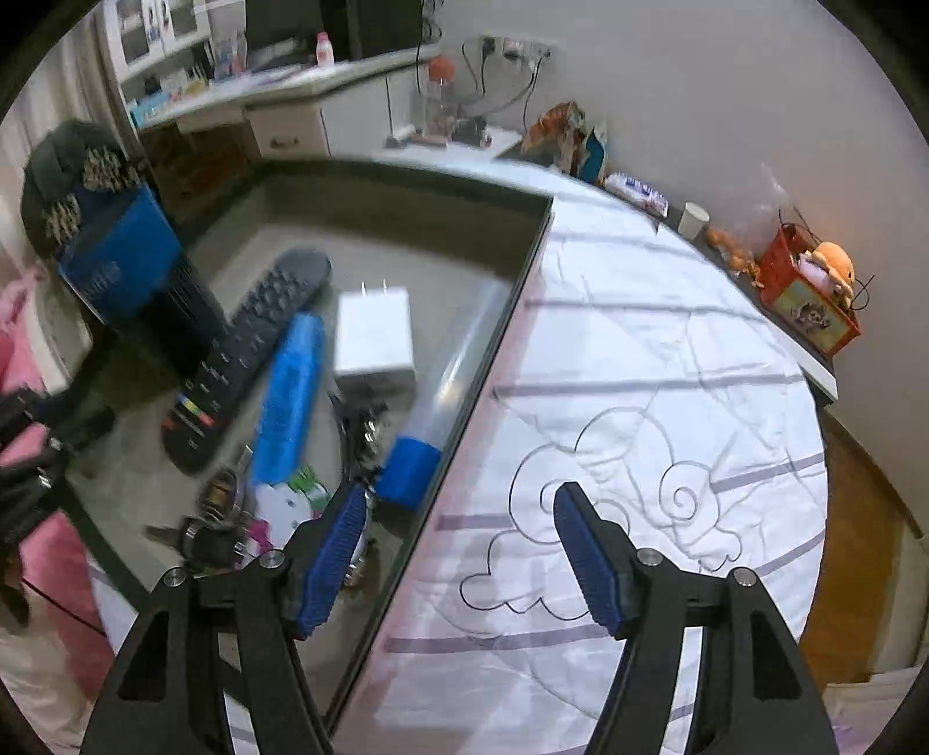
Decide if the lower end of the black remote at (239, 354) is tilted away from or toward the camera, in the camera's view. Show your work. Ends: lower (177, 468); upper (317, 248)
Axis, upper to lower (right, down, forward): x=-0.29, y=0.81, z=-0.51
Result: Toward
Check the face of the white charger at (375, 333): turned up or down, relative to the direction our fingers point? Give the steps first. Normal (right, down, forward): x=0.07, y=-0.50, z=-0.86
Fingers: x=-0.02, y=-0.20, z=0.98
Result: Up
